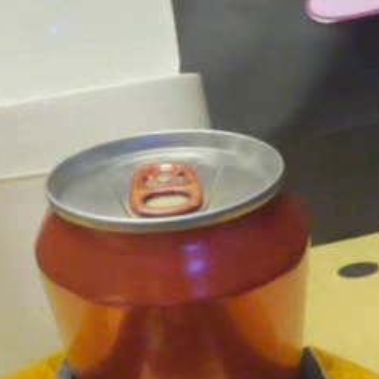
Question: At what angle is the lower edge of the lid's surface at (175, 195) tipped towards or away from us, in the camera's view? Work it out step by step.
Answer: Normal (right, down, forward): [-0.08, -0.87, -0.49]
Result: towards us by 60°

